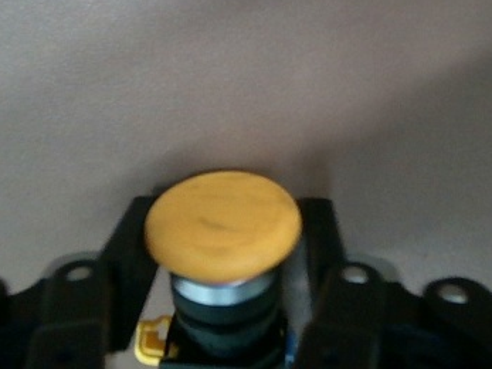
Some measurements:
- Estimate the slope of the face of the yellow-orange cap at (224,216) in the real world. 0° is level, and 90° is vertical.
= 76 degrees.
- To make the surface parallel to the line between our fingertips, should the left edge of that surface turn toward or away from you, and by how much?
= Turn it toward me by 2 degrees.
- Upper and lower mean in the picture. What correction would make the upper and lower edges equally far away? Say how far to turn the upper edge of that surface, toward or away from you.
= Turn it toward me by 43 degrees.
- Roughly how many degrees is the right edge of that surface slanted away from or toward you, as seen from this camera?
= Toward by 8 degrees.
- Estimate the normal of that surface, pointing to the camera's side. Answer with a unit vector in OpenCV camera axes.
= x=-0.08, y=-0.71, z=-0.70
